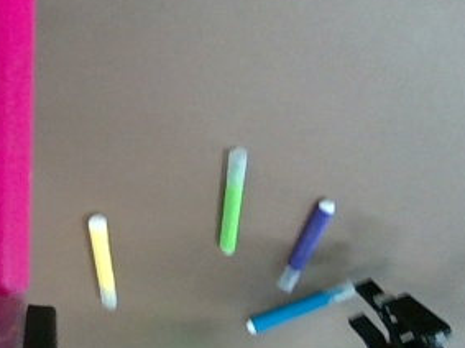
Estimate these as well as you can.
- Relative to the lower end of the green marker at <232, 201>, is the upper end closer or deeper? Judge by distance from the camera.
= Closer
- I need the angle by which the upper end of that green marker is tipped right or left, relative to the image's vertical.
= Right by 6 degrees
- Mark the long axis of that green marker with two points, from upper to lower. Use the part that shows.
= <238, 147> and <226, 255>
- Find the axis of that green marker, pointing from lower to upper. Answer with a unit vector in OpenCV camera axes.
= (0.08, -0.70, -0.71)
